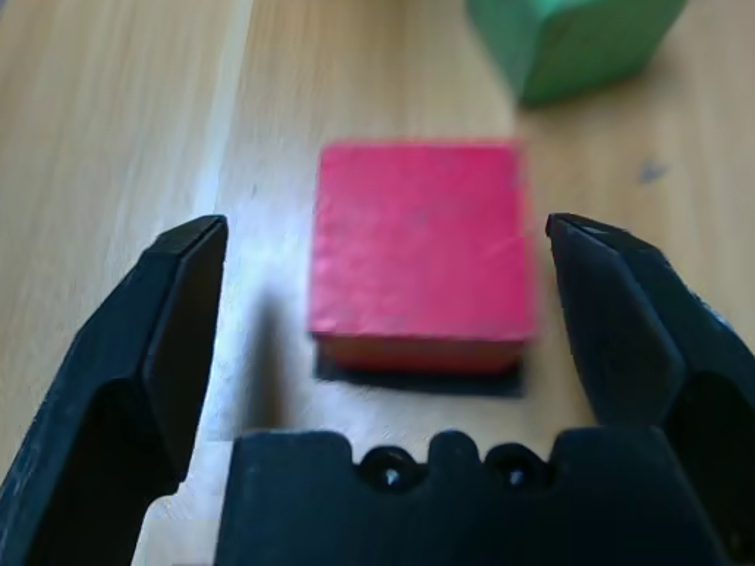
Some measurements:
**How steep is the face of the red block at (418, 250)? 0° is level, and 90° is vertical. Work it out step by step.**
Normal (right, down, forward): (-0.02, -0.28, -0.96)
Up: (0.00, -0.31, -0.95)
Result: 2 degrees

